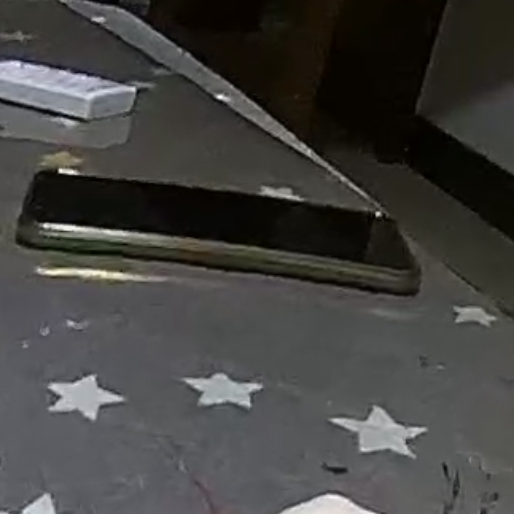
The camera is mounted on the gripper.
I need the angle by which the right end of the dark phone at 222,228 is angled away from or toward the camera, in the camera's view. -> away from the camera by 6°
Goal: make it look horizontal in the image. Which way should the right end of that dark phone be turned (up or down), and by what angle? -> turn it up by 8°
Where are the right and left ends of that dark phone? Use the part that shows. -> 423,261 and 21,206
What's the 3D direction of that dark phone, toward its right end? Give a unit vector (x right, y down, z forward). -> x=0.98, y=0.16, z=0.14
